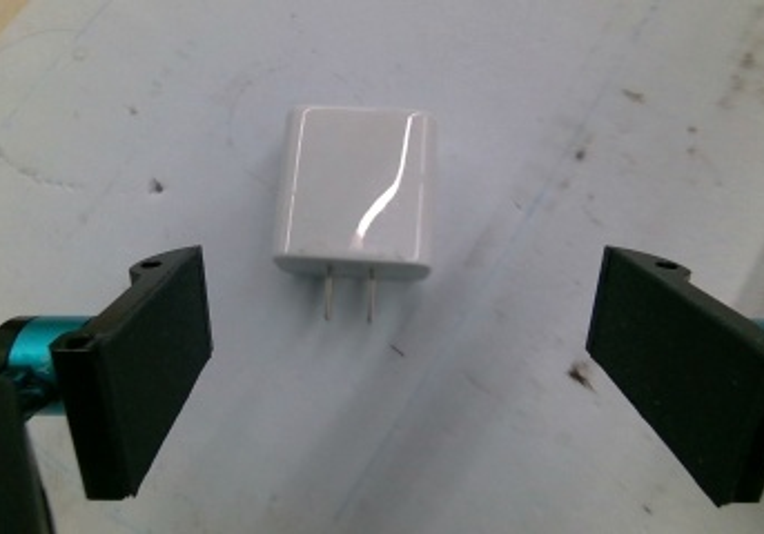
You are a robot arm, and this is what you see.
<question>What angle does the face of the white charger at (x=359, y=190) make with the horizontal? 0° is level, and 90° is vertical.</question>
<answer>0°</answer>
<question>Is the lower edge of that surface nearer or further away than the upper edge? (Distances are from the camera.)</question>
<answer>nearer</answer>
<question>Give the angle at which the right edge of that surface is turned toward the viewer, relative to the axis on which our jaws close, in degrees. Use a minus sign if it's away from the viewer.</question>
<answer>2</answer>
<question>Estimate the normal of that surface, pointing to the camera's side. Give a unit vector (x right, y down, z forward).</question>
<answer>x=0.02, y=-0.21, z=-0.98</answer>
